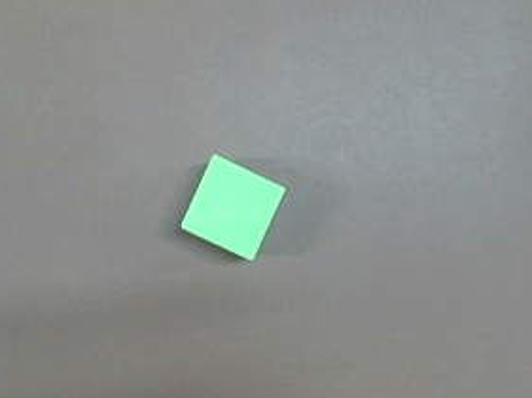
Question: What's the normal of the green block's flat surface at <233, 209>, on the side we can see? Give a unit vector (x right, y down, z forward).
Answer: [0.03, 0.00, -1.00]

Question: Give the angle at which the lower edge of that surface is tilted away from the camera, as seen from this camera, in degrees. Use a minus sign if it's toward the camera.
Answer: 1

